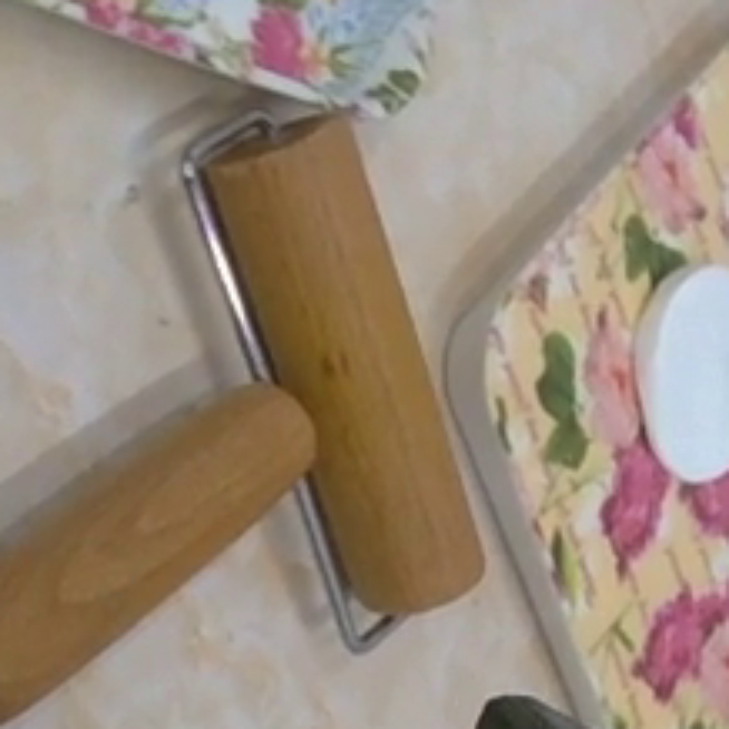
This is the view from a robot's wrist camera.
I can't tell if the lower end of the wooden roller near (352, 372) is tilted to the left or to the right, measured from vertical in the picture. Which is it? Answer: Right.
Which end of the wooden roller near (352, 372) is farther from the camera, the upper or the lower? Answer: Lower.
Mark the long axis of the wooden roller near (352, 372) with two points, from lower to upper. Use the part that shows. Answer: (424, 610) and (278, 130)
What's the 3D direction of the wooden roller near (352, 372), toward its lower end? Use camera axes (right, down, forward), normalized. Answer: x=0.28, y=0.92, z=0.28
